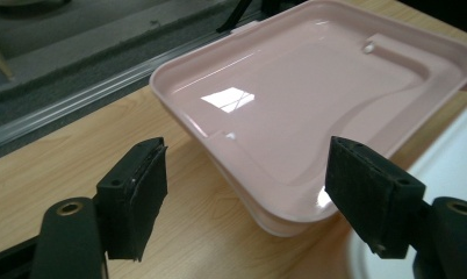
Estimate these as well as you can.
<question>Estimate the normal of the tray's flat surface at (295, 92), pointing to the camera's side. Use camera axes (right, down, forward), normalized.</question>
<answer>(0.03, -0.60, -0.80)</answer>
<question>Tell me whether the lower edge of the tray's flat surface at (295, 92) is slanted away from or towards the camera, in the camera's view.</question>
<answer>Towards.</answer>
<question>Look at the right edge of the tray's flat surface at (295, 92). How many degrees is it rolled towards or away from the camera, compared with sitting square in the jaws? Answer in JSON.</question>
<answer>{"direction": "none", "degrees": 0}</answer>
